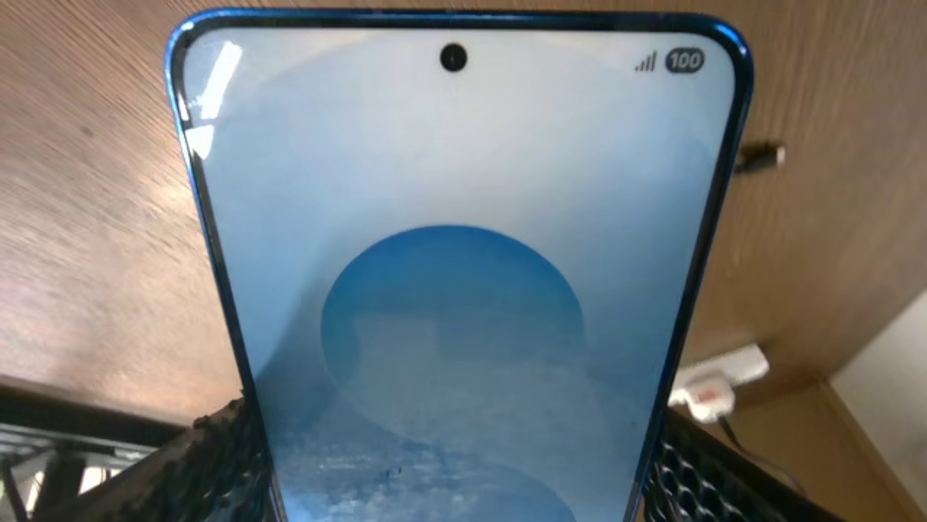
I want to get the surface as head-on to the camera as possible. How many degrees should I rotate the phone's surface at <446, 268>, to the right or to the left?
turn it right by 4°
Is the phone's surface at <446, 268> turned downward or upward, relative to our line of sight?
down
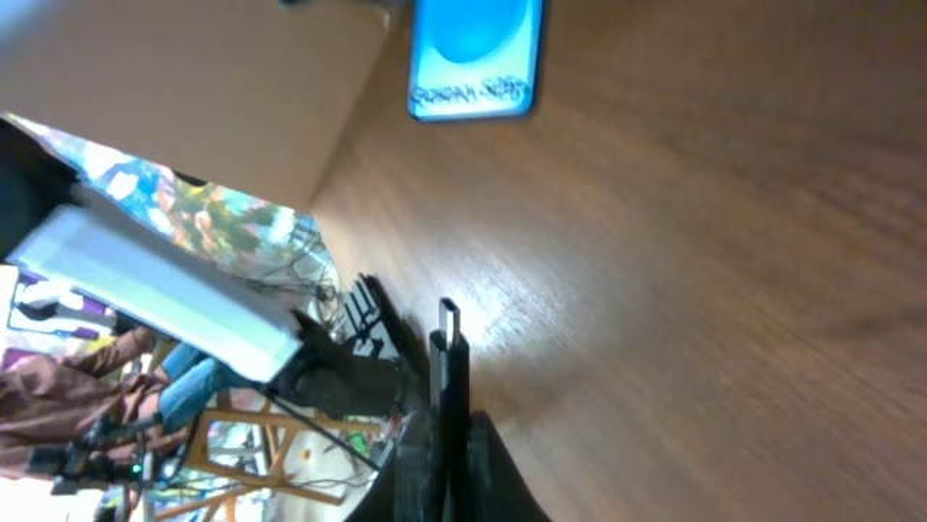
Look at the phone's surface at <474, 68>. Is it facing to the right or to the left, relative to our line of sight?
left
